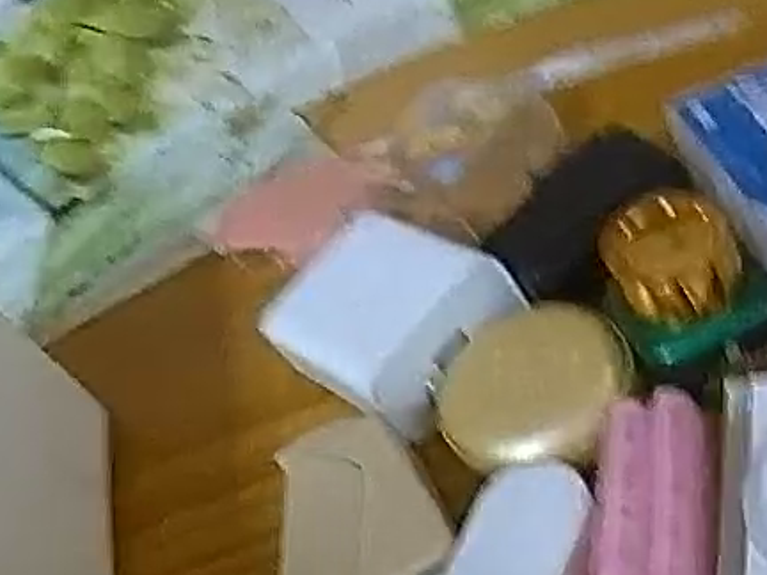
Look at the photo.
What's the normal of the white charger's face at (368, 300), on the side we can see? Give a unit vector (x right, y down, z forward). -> [-0.49, -0.59, -0.65]
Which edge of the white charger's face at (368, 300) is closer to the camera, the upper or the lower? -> Lower
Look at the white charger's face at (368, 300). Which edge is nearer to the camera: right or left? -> Right
